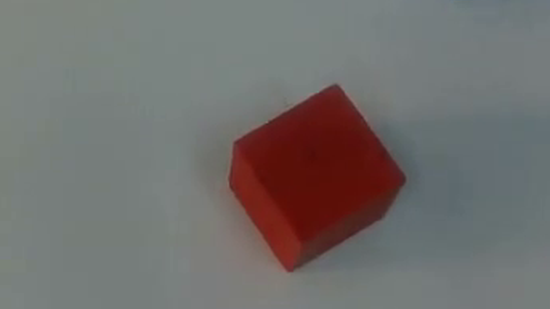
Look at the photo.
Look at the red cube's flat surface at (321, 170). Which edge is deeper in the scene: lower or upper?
Upper.
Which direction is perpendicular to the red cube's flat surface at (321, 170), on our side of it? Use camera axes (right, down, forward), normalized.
[0.07, -0.38, -0.92]
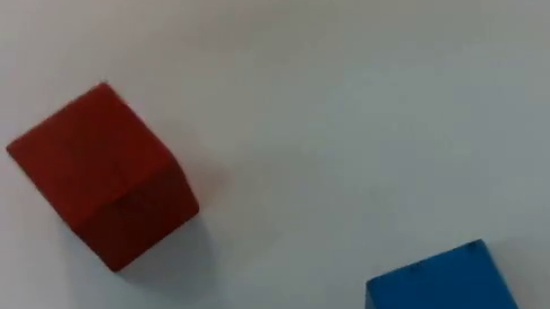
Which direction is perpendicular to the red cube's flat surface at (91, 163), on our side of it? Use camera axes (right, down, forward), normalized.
[-0.08, -0.53, -0.85]
